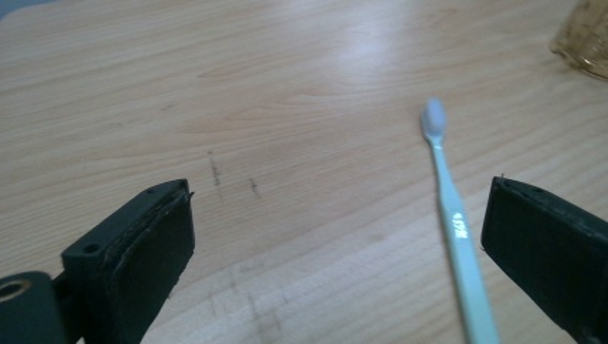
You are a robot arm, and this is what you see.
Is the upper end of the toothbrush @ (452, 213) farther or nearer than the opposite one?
farther
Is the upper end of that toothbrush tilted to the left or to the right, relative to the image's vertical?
to the left
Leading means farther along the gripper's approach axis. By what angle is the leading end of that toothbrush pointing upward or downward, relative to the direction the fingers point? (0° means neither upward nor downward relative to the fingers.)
upward by 39 degrees
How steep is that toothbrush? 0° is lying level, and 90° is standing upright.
0 degrees
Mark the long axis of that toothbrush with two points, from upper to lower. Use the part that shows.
(426, 100) and (482, 343)
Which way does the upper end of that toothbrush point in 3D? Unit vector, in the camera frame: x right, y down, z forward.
x=0.06, y=-0.83, z=0.56
